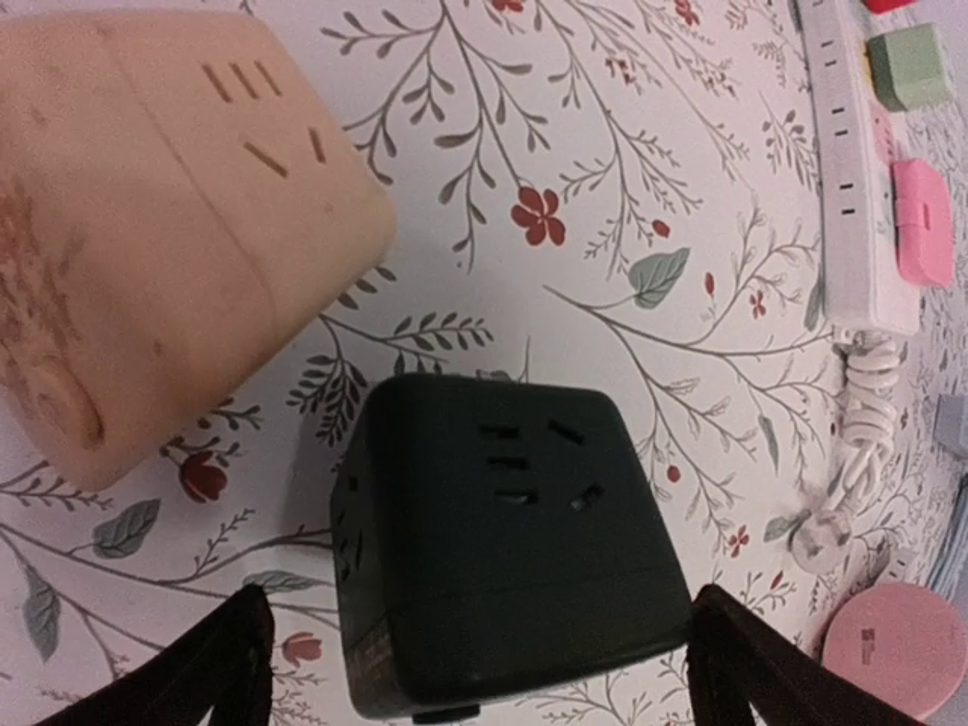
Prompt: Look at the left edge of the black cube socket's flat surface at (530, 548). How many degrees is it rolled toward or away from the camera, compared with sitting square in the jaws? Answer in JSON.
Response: {"direction": "toward", "degrees": 22}

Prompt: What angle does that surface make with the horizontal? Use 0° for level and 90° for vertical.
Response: 43 degrees.

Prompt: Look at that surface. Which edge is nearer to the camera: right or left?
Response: The left edge.

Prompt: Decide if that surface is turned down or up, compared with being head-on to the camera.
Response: Up.

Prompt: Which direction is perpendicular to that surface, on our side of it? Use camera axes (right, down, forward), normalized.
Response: [0.38, -0.62, -0.68]

